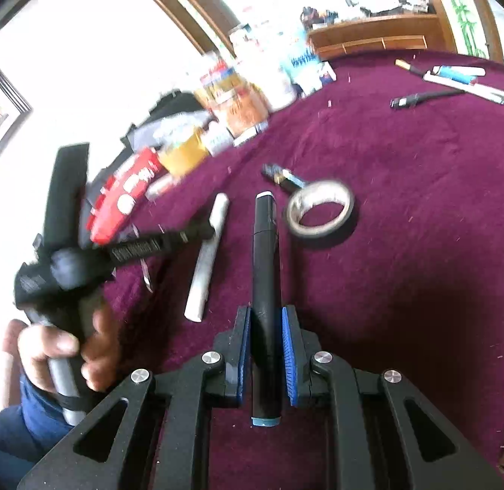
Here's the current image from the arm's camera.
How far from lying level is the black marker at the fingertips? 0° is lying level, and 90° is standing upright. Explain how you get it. Ends: upper column 265, row 191; lower column 267, row 426
Axis, lower to upper (right, down, forward): (0.02, -0.83, 0.56)
Up: (-0.50, -0.54, -0.67)
Result: 4°
